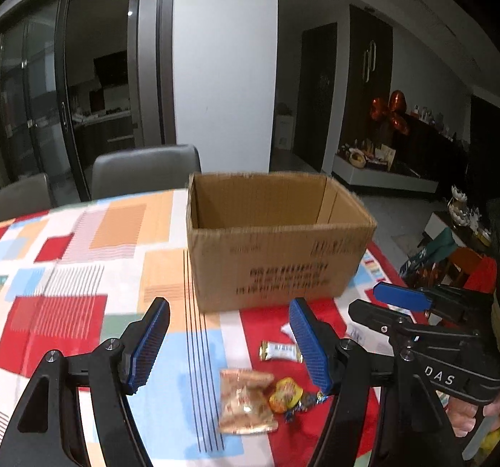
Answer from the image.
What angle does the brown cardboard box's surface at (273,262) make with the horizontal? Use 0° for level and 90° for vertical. 89 degrees
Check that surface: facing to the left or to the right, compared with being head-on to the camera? To the right
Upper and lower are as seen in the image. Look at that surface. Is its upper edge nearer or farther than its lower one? Nearer
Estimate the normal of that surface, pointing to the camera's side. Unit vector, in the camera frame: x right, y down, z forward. x=0.17, y=0.63, z=-0.76
